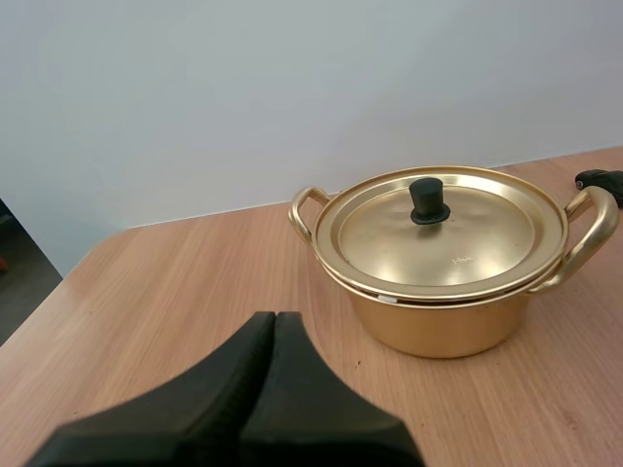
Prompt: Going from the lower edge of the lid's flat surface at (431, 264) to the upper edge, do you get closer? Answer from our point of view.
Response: no

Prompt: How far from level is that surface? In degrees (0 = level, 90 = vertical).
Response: 1°

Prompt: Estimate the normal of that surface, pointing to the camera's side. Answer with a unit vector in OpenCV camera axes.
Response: (-0.19, -0.83, -0.52)

